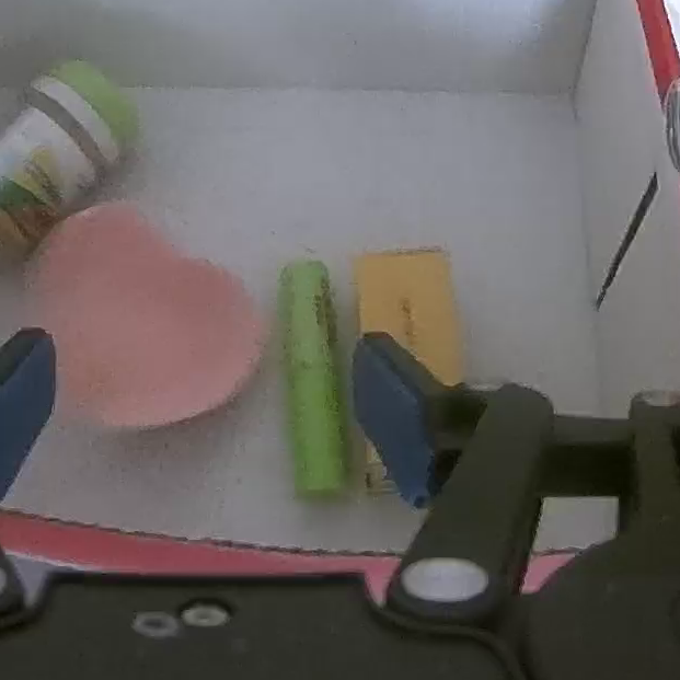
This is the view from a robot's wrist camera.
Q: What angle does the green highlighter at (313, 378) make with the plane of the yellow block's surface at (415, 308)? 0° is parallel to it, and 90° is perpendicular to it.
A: 2°
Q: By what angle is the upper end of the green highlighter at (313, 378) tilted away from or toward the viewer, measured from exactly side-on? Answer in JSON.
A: {"direction": "away", "degrees": 20}
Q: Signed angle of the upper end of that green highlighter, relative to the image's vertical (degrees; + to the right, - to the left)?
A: -5
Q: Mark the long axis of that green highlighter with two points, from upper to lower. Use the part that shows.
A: (302, 261) and (323, 495)
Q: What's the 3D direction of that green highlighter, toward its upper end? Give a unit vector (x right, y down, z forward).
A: x=-0.11, y=-0.92, z=0.37
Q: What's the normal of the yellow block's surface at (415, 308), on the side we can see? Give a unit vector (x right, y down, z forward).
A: x=-0.07, y=-0.40, z=-0.91
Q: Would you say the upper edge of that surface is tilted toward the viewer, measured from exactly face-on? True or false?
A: false
